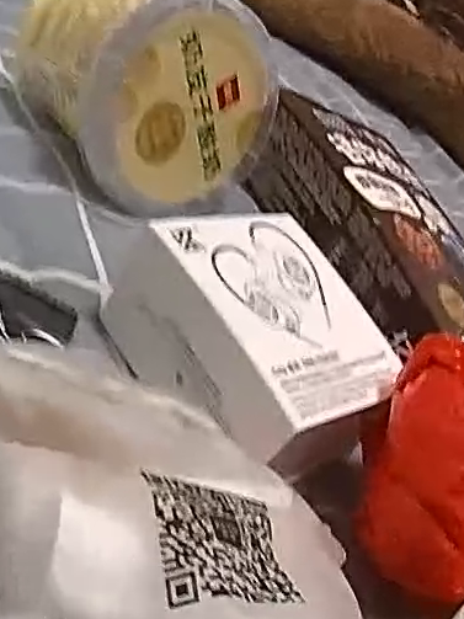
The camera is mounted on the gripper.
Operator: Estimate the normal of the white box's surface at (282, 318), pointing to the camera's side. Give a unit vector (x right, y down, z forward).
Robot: [0.52, -0.67, -0.53]
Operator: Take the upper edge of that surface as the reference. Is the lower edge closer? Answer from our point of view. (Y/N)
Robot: Y
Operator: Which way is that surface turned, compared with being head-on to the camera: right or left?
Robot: Right.
